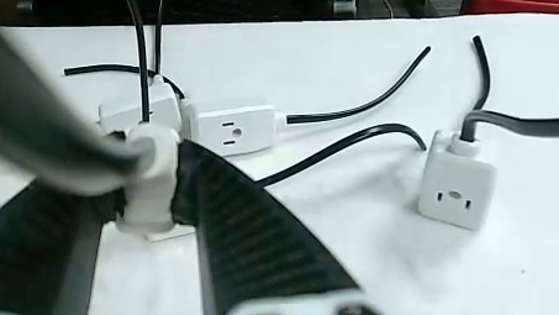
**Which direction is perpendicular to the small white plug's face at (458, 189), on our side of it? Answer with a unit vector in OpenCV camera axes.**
(-0.41, 0.65, -0.64)

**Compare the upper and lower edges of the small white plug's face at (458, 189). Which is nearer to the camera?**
The upper edge

